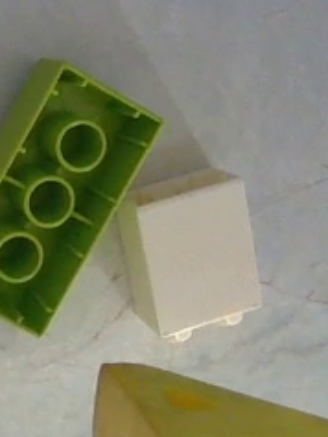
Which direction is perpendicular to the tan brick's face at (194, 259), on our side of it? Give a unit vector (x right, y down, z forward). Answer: (0.47, 0.25, -0.85)
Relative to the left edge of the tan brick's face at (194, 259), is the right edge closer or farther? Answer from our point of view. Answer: farther
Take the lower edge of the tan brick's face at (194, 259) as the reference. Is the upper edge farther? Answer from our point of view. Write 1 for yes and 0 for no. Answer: 0
